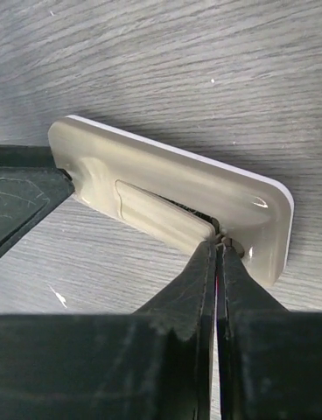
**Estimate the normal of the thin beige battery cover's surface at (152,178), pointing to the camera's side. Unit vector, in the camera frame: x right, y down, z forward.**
[-0.66, 0.33, -0.67]

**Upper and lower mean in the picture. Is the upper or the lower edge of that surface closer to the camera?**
the upper edge

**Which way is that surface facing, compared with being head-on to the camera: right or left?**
left

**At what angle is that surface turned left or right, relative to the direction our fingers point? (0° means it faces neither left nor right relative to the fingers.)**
36 degrees left

